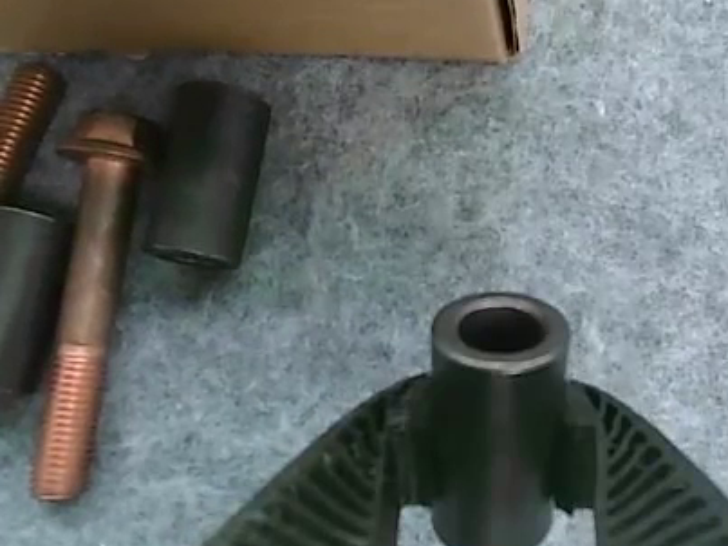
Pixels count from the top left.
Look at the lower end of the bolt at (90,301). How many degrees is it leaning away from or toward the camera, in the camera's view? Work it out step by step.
Ends: lower (58,500); upper (122,113)
Axis, upper to lower (right, down, forward): x=-0.11, y=0.99, z=-0.09
Result: 2° toward the camera
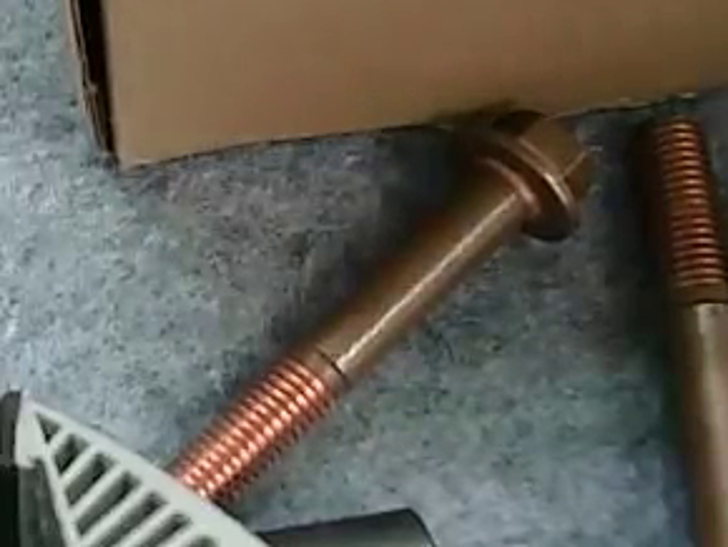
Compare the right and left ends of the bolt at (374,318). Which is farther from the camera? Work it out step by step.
Ends: left (189,491); right (574,131)
Axis, right to left (right, down, forward): x=-0.69, y=0.66, z=-0.30
Result: the right end
